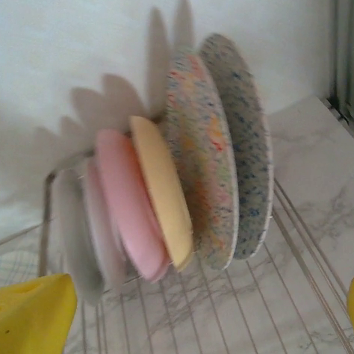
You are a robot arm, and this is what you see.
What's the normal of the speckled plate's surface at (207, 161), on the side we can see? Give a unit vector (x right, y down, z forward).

(-0.97, 0.17, -0.19)

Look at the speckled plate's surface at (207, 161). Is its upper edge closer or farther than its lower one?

Closer

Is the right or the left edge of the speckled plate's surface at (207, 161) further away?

Left

